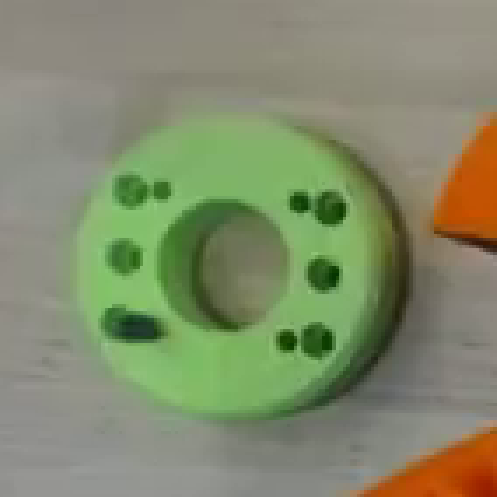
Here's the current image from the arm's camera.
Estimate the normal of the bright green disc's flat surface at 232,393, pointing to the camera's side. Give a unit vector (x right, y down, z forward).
[-0.44, -0.09, -0.89]
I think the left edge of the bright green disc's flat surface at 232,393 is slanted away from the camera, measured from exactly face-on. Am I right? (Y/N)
Y
